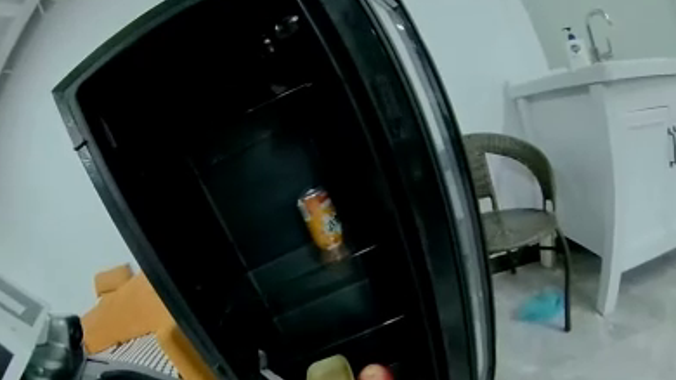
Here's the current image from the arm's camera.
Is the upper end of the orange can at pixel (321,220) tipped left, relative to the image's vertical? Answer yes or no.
yes
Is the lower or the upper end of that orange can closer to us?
the upper end
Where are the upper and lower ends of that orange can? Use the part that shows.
(308,190) and (334,249)
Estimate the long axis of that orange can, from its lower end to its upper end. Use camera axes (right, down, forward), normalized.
(-0.38, -0.92, -0.11)
